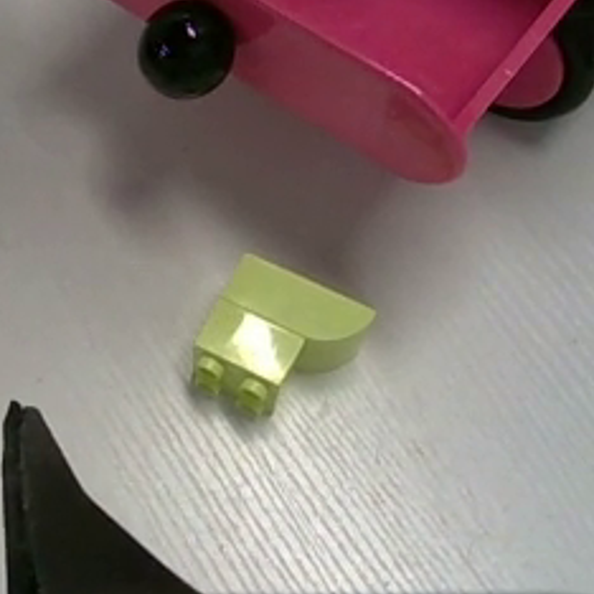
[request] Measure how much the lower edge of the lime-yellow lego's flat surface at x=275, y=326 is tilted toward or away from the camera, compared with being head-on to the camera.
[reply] toward by 23 degrees
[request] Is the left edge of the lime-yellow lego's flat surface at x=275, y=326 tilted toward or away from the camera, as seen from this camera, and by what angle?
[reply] toward by 5 degrees
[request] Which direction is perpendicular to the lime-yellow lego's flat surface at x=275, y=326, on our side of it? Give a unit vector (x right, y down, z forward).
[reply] x=0.10, y=-0.41, z=-0.91
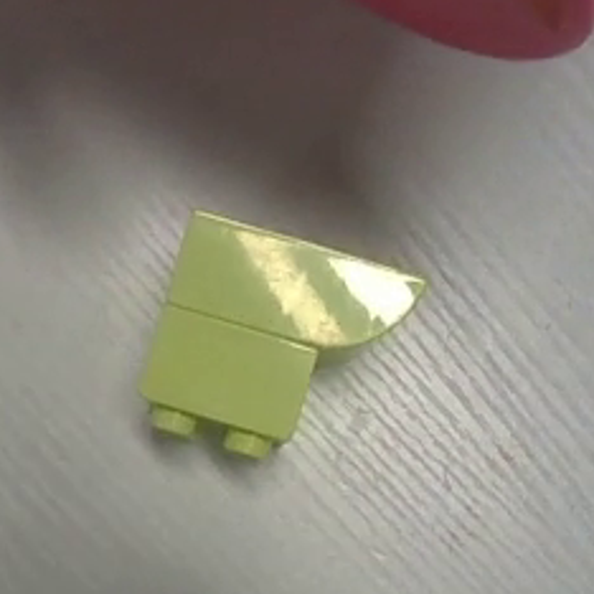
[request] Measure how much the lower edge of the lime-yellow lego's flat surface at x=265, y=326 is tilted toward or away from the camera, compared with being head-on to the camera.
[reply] toward by 9 degrees
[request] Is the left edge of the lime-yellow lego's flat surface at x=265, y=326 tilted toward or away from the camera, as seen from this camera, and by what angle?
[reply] toward by 2 degrees
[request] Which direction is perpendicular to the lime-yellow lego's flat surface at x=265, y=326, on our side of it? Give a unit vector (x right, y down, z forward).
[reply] x=0.06, y=-0.18, z=-0.98
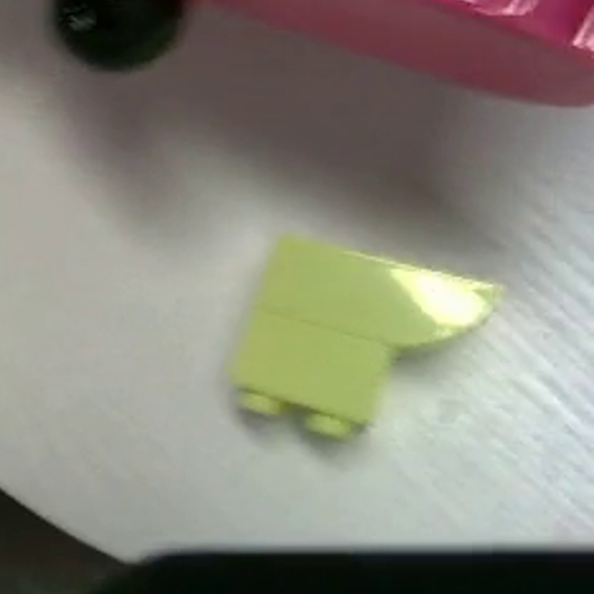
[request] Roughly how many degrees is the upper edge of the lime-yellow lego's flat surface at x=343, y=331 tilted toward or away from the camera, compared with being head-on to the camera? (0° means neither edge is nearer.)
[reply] away by 8 degrees
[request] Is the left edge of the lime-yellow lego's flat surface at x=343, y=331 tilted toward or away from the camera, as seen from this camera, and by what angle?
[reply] away by 1 degree
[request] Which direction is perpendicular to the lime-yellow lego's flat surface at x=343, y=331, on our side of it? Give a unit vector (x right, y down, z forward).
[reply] x=-0.05, y=-0.16, z=-0.99
